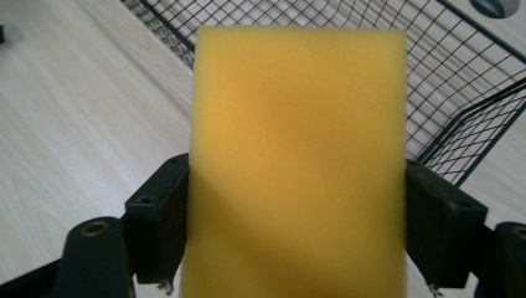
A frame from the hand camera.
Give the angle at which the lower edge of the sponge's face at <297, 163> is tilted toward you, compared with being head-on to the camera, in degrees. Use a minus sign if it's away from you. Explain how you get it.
Normal (right, down, forward): [-0.02, -0.06, -1.00]
Result: 0
